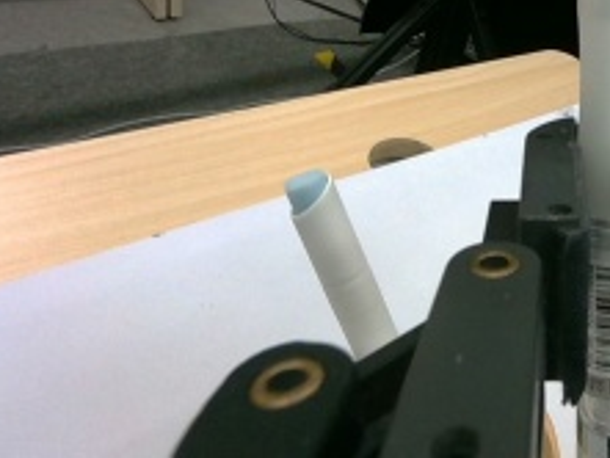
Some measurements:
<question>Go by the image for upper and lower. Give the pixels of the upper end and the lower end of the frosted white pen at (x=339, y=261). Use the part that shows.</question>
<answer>(x=301, y=174) and (x=378, y=349)</answer>
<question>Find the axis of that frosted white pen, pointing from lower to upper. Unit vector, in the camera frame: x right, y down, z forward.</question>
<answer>[-0.39, -0.88, -0.27]</answer>
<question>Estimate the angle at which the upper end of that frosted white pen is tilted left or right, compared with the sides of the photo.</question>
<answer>24 degrees left</answer>
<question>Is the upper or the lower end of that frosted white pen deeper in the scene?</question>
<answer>The lower end</answer>
